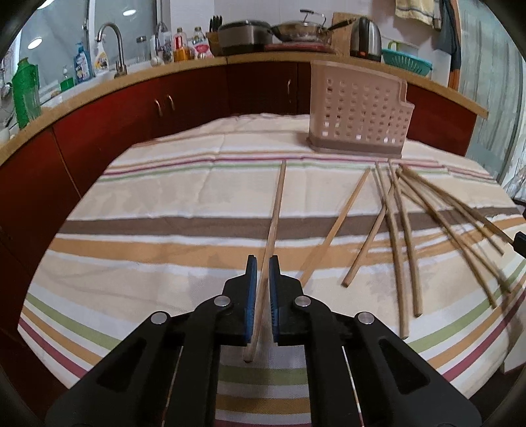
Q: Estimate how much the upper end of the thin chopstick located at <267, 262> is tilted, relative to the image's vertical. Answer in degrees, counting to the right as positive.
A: 10
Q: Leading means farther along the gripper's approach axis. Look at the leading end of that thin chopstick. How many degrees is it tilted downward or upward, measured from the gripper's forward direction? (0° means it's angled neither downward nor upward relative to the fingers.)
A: 28 degrees upward
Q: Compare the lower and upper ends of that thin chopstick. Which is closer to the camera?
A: the lower end
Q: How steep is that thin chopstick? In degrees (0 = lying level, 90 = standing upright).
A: 0 degrees
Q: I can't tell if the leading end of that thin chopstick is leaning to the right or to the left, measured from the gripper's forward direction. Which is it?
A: to the right
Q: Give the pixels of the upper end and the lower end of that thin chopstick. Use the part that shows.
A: <284, 160> and <249, 362>
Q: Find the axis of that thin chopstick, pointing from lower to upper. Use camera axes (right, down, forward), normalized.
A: x=0.16, y=-0.68, z=0.72
